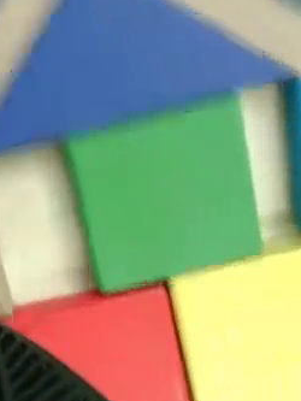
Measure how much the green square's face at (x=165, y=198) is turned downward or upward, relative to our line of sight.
11 degrees down
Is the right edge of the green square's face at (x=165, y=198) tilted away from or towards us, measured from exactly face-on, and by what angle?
13 degrees away
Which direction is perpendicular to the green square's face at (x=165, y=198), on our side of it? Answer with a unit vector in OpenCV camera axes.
x=0.20, y=0.18, z=-0.96
